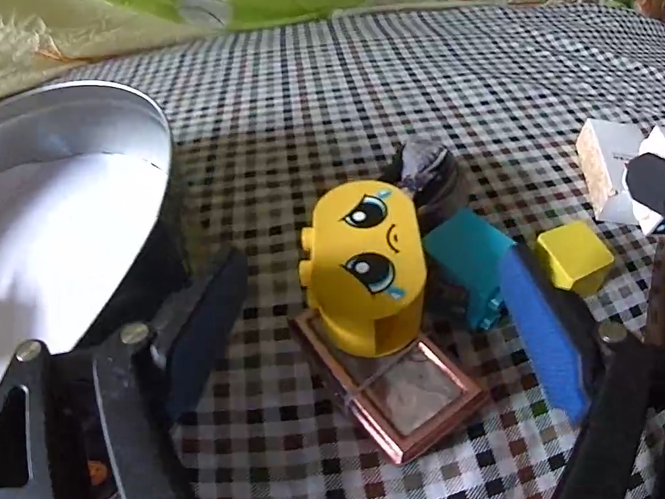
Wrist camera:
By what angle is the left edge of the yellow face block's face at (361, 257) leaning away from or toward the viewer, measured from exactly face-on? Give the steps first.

Normal (right, down, forward): [-0.11, -0.61, -0.78]
Result: away by 4 degrees

